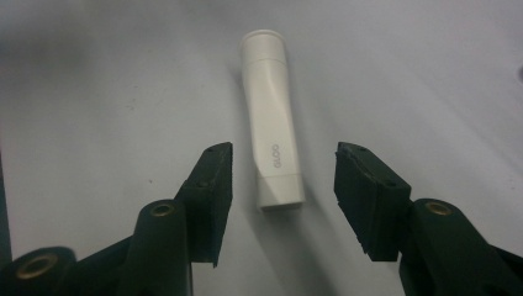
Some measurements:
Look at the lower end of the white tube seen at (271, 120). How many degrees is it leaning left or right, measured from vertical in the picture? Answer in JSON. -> {"direction": "right", "degrees": 6}
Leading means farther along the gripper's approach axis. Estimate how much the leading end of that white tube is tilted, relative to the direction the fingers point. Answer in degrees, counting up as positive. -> 51
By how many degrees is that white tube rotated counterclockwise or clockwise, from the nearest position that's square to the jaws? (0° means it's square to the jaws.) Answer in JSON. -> {"direction": "counterclockwise", "degrees": 6}
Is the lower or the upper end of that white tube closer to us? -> lower
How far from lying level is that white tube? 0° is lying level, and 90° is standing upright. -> 2 degrees
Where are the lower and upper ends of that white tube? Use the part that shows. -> (279, 206) and (262, 29)
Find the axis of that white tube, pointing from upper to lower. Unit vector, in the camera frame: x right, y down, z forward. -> (0.07, 0.93, -0.37)
